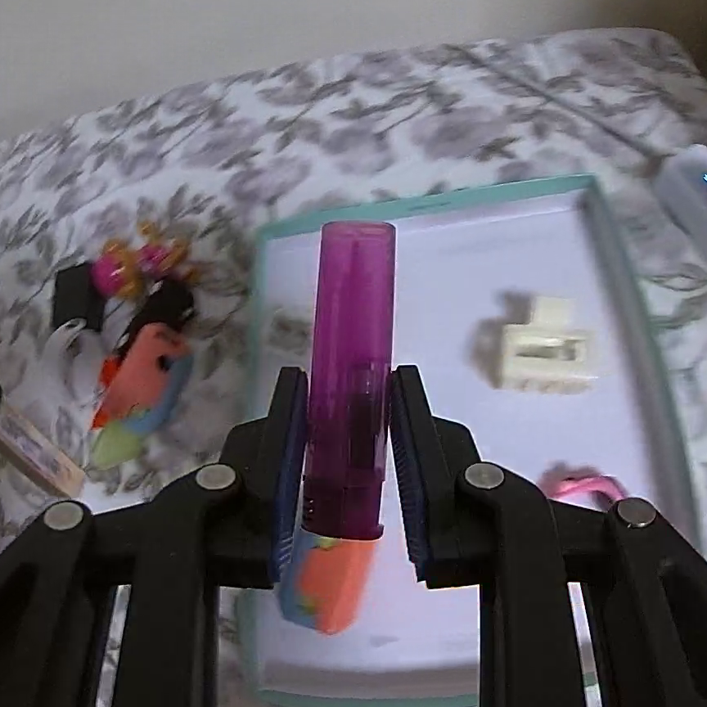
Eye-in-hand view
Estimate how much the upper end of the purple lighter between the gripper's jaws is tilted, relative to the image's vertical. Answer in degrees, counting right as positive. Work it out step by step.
Ends: upper <360, 221>; lower <340, 538>
Result: 4

